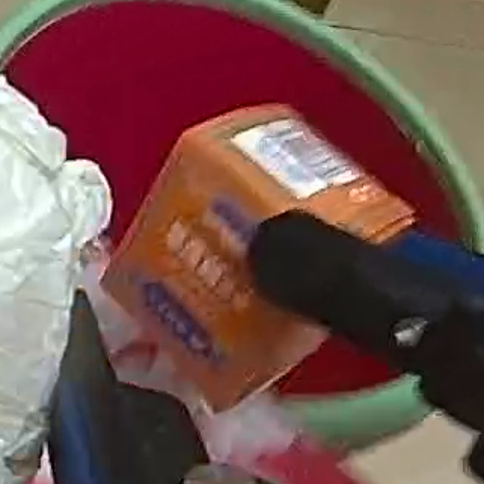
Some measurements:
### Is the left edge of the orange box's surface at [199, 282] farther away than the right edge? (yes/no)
Yes.

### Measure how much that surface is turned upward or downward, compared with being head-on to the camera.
11 degrees down.

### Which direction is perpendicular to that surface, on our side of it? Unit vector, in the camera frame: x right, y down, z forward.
x=-0.49, y=0.13, z=-0.86

